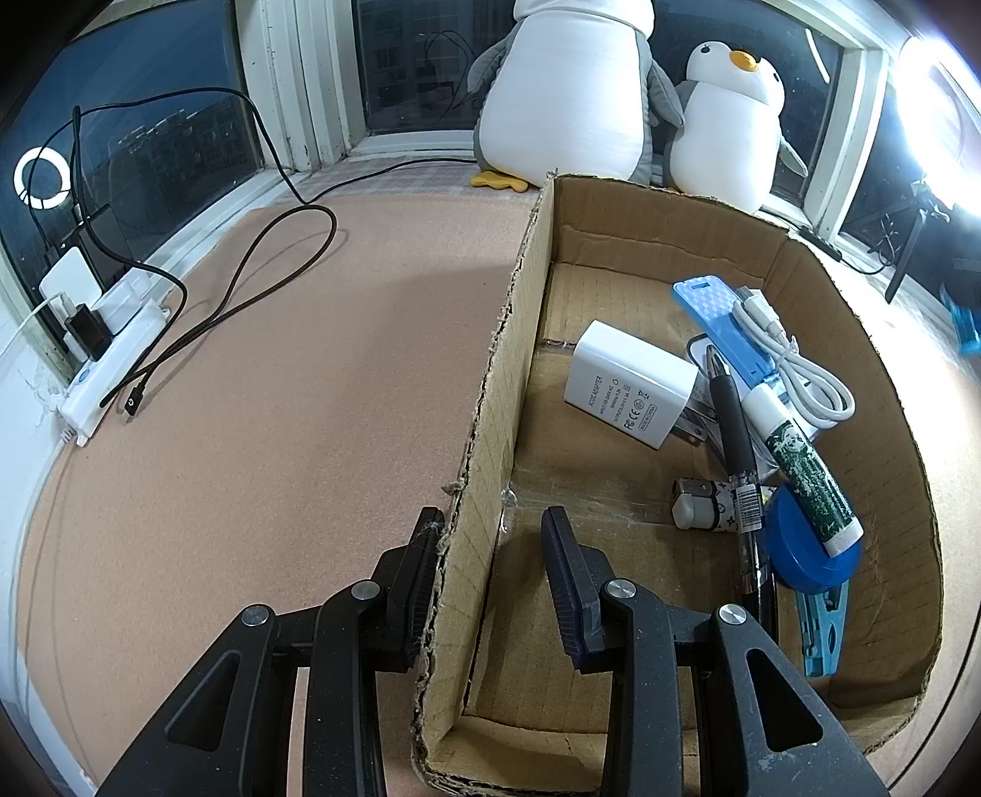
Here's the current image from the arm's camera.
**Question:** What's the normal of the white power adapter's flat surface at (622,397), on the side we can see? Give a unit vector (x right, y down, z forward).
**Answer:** (-0.55, 0.62, -0.55)

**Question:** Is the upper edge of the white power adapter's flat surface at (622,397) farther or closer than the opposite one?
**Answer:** closer

